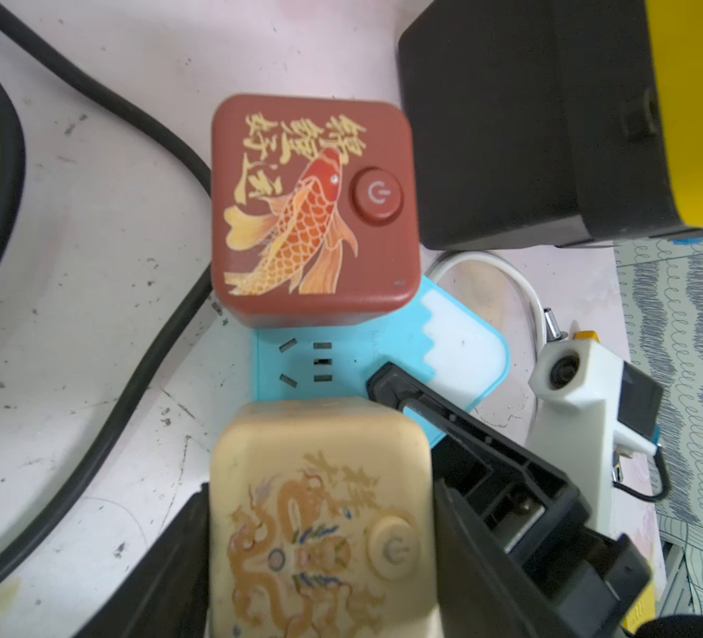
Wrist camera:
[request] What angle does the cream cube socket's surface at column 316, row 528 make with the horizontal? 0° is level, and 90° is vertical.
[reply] 29°
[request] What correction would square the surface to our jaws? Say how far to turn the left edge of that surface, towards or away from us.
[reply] Turn it away from us by 6°
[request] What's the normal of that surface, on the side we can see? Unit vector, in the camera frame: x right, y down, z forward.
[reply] x=0.18, y=-0.23, z=-0.95
